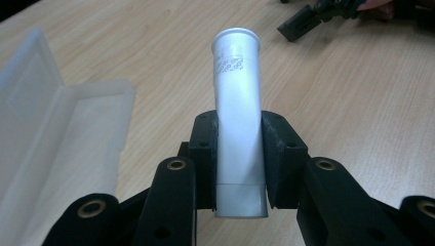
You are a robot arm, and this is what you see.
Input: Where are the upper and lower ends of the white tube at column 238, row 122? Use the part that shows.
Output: column 235, row 28 and column 242, row 216
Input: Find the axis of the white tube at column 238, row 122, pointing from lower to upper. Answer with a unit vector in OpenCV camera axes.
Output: [0.00, -0.93, 0.36]
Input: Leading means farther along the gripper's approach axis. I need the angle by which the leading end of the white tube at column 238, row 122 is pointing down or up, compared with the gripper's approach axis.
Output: up by 52°
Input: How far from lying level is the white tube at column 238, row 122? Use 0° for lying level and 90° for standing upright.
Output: 12°
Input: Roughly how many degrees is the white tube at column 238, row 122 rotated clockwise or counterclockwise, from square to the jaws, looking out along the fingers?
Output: 0°
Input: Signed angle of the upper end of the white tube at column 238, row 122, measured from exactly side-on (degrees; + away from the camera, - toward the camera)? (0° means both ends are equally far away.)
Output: 25
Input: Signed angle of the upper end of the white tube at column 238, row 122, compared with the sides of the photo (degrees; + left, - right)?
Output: 2
